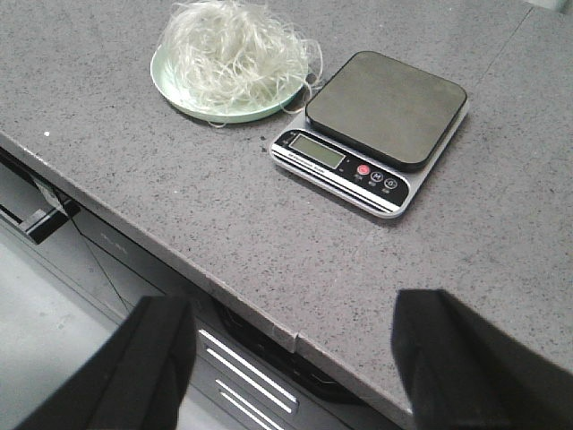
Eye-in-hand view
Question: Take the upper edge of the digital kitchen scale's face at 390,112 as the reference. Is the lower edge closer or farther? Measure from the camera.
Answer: closer

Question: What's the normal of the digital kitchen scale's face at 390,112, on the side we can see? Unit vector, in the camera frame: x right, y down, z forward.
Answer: (0.04, -0.57, -0.82)

